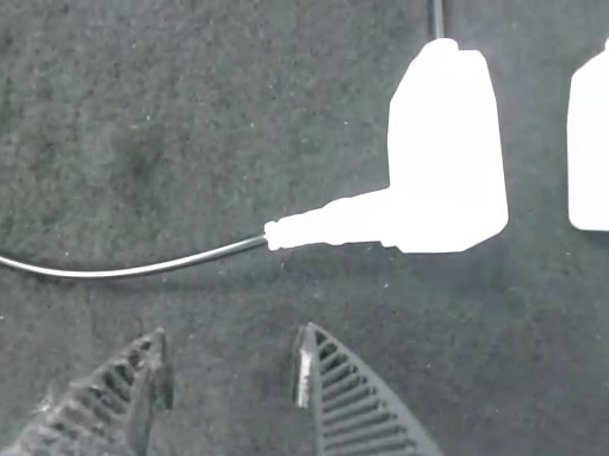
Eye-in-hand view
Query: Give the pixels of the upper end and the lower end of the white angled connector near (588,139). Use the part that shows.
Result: (590,43) and (586,230)
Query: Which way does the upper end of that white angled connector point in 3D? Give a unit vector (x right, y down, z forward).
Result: x=0.06, y=-0.98, z=0.16
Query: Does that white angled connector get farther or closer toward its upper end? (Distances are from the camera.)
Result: farther
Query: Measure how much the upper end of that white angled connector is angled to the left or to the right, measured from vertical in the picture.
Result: right by 1 degree
